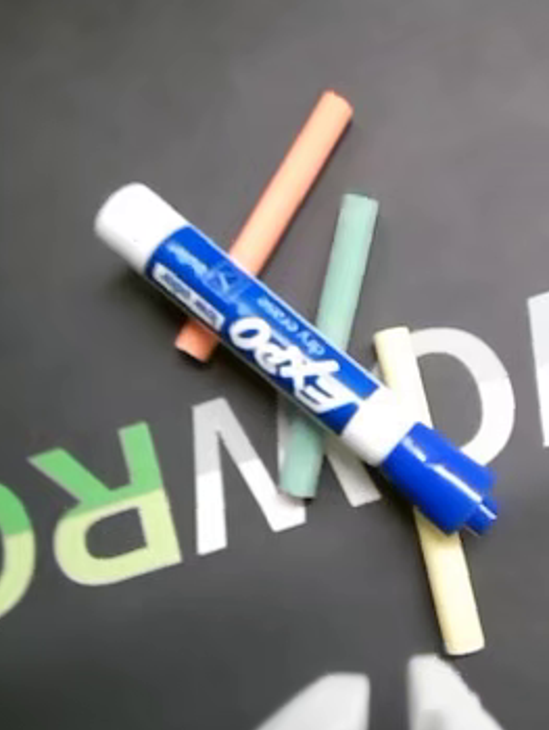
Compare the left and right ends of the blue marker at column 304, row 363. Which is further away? left
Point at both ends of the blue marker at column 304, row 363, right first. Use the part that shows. column 491, row 522 and column 109, row 198
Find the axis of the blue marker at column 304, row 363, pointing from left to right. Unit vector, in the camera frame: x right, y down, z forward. [0.74, 0.64, -0.21]
